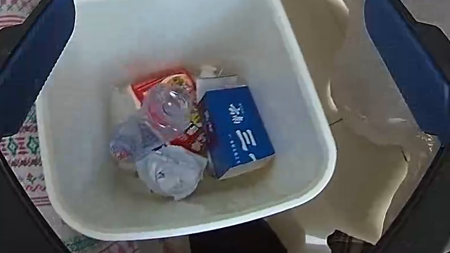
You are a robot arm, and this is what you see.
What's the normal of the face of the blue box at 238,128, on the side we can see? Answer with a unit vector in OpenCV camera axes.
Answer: (0.09, -0.33, -0.94)
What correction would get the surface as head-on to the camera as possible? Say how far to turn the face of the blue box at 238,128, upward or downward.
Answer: turn it downward by 19 degrees
